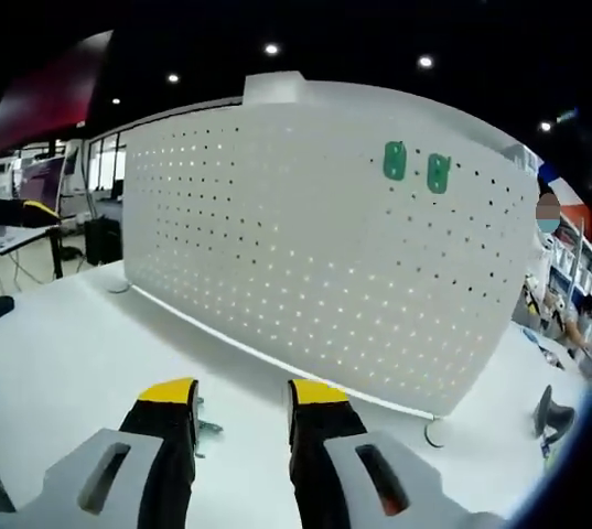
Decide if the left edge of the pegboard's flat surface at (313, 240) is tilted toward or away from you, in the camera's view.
away
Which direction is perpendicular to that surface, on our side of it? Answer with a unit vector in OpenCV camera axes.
[-0.33, 0.22, -0.92]
